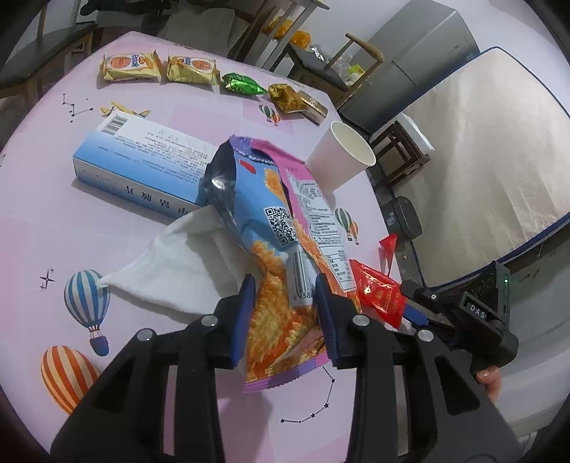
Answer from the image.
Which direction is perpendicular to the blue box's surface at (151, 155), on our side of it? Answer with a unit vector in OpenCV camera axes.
(0.52, -0.41, -0.75)
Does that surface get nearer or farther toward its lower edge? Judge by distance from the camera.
Nearer
